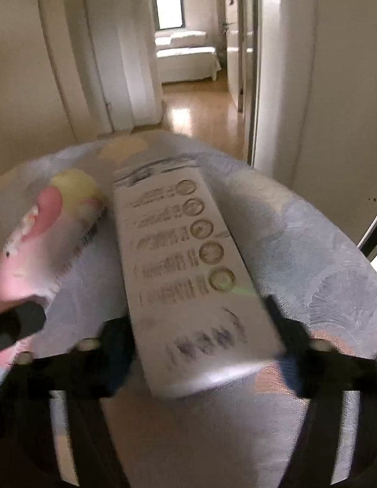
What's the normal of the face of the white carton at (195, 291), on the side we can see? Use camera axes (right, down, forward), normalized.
[-0.13, -0.53, -0.83]

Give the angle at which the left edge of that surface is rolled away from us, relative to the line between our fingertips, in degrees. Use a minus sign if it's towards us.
4

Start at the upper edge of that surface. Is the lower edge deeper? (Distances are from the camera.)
no

